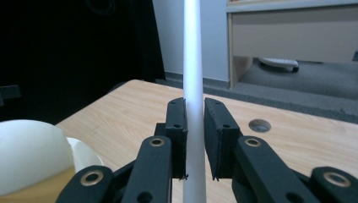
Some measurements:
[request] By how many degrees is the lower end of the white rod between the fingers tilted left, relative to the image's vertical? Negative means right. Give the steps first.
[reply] Ends: lower (196,202); upper (192,0)
Result: -1
